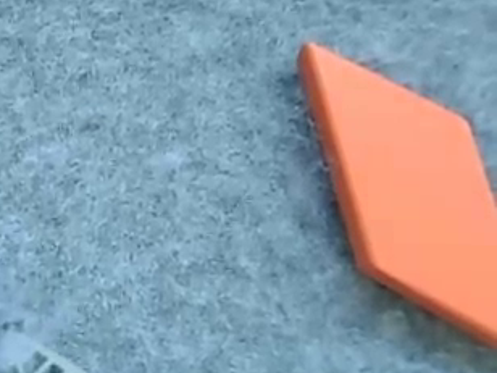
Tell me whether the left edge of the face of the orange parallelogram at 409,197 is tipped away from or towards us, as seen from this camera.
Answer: Towards us
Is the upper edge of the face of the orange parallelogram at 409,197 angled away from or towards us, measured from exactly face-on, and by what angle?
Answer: 13 deg away from us
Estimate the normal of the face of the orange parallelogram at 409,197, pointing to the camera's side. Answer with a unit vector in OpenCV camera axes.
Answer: x=0.18, y=-0.24, z=-0.96
